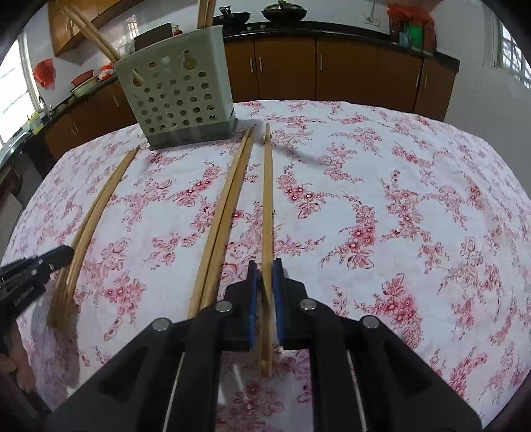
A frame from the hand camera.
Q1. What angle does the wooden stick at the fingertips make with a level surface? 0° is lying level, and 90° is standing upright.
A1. 3°

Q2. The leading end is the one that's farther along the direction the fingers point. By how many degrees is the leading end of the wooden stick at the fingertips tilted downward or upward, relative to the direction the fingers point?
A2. 35° upward

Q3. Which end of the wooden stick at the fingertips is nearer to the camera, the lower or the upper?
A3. the lower end

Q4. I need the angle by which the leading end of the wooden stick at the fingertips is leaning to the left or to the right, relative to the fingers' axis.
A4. 1° to the right

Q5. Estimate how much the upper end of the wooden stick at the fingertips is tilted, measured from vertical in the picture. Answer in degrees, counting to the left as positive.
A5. -1

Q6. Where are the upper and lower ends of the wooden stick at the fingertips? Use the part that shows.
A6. <268, 123> and <265, 377>

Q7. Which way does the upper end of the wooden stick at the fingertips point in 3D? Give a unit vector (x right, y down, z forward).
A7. [0.02, -0.76, 0.65]

